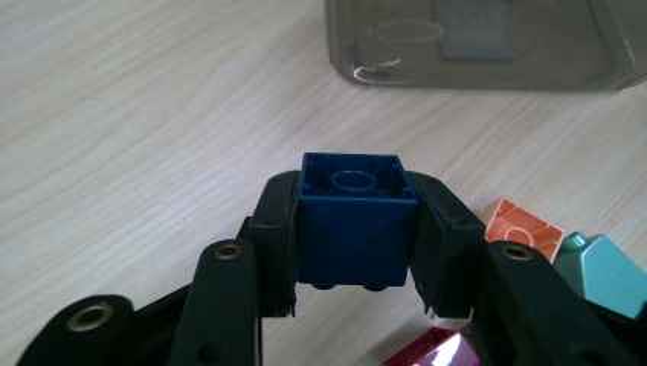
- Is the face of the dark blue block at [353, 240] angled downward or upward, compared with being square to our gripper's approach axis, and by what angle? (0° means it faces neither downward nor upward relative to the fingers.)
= 0 deg
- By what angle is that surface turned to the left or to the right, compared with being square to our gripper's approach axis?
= 0 deg
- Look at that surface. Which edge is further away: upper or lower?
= lower
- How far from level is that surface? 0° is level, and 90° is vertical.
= 39 deg
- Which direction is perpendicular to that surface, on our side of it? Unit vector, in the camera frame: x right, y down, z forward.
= x=0.01, y=0.31, z=-0.95
